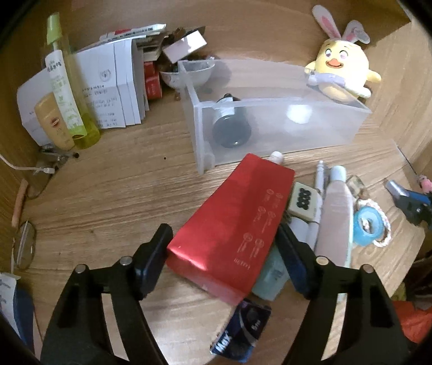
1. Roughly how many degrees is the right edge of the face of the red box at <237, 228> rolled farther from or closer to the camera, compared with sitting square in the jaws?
5 degrees farther from the camera
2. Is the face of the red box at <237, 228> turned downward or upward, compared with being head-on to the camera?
Upward
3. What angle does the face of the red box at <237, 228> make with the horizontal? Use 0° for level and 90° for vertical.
10 degrees
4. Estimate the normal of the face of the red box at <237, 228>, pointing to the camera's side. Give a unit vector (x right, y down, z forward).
[0.07, -0.72, -0.69]
